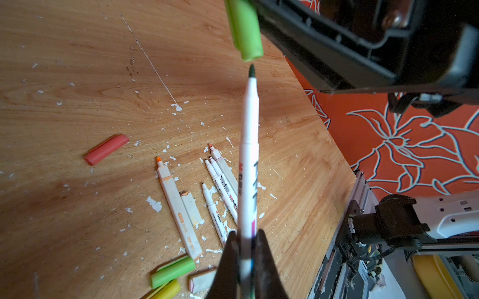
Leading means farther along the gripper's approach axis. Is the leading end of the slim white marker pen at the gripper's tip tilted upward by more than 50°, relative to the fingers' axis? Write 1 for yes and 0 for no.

1

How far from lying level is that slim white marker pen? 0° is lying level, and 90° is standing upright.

26°.

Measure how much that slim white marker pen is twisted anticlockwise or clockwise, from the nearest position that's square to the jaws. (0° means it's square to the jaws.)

2° clockwise.

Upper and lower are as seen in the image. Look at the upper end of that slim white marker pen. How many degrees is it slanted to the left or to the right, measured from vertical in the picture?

1° right.

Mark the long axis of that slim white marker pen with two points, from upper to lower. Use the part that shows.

(250, 64) and (246, 298)

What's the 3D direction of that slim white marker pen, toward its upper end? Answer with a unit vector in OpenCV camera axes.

[0.02, -1.00, -0.02]

